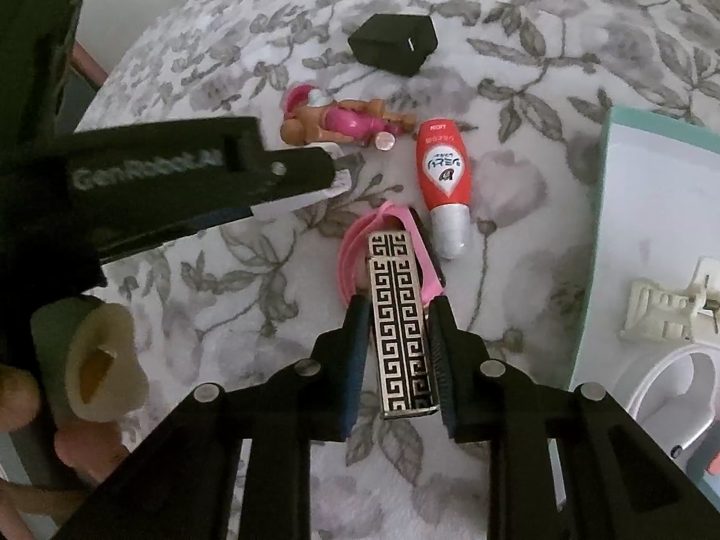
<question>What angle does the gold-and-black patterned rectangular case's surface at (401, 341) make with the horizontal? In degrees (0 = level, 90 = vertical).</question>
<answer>24°</answer>
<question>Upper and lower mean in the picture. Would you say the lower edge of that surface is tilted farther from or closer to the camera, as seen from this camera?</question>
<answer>Closer to the camera</answer>
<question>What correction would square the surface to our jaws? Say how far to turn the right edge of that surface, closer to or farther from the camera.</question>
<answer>Turn it closer to the camera by 3°</answer>
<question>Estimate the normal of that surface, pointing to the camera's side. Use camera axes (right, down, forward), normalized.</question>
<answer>(-0.04, -0.48, -0.88)</answer>
